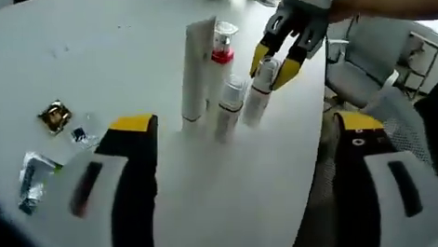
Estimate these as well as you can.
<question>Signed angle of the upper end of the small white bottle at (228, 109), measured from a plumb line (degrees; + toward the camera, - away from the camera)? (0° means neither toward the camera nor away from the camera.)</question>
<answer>-1</answer>
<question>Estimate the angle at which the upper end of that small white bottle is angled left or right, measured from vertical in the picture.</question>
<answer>16 degrees right</answer>
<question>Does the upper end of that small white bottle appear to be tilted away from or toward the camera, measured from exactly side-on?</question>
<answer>toward</answer>
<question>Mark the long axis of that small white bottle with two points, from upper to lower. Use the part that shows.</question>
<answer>(238, 77) and (219, 141)</answer>
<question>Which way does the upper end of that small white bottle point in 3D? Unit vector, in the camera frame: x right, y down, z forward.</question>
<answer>(0.17, -0.63, -0.75)</answer>
